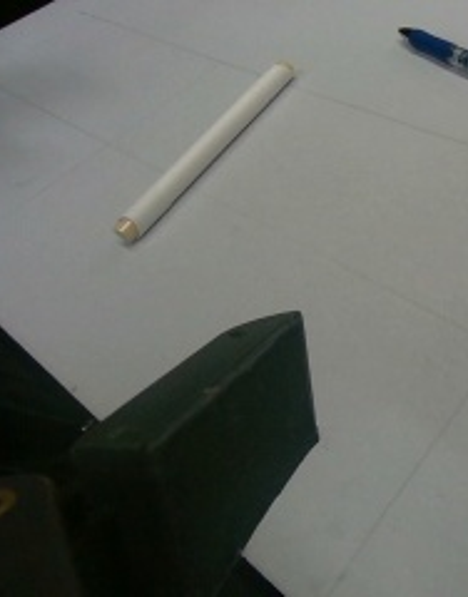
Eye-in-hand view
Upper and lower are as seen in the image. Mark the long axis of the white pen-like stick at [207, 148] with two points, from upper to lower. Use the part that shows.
[288, 64] and [120, 237]

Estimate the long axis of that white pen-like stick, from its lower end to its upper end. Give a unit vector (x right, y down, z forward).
x=0.56, y=-0.80, z=0.21

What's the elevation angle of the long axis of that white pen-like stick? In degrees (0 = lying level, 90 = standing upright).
0°

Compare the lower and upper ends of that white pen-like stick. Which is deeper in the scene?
upper

